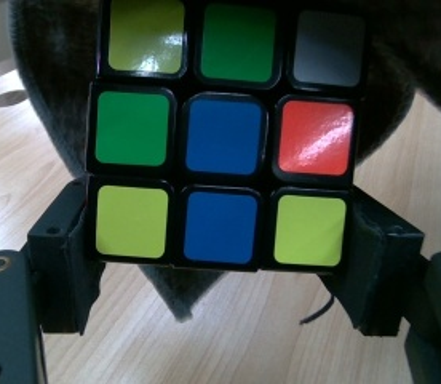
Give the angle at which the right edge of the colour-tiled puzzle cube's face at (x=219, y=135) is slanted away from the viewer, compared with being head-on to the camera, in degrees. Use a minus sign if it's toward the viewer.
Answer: 8
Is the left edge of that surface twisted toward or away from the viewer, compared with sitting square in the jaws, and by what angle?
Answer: 0°
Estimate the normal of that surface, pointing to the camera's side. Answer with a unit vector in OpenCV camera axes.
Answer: [0.14, 0.08, -0.99]
